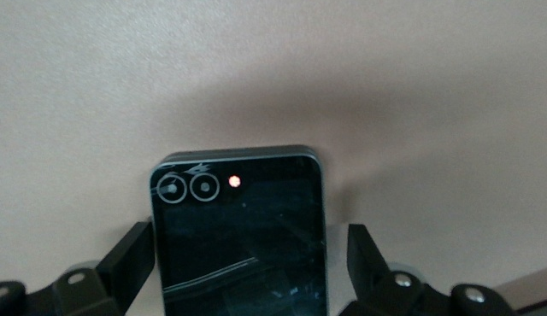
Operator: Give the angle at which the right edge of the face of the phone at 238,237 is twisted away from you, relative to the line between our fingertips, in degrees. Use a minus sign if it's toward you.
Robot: 0
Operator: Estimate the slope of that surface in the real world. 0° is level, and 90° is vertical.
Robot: 1 degree.
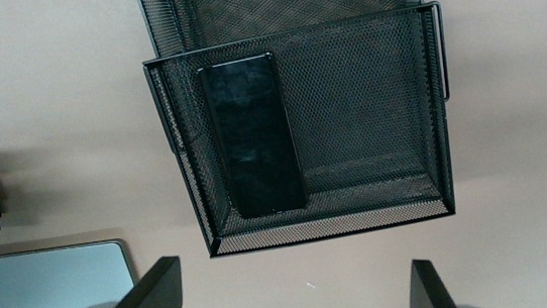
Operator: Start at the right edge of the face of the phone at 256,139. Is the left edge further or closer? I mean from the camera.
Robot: Further.
